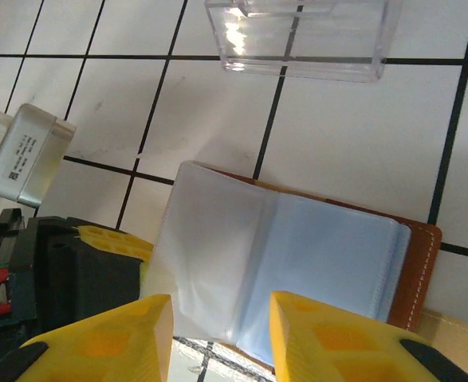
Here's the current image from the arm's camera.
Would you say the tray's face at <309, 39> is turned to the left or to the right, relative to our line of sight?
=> left
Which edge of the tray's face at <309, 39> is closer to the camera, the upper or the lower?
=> lower
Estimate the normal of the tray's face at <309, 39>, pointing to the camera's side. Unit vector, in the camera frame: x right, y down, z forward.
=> [-0.37, -0.18, -0.91]
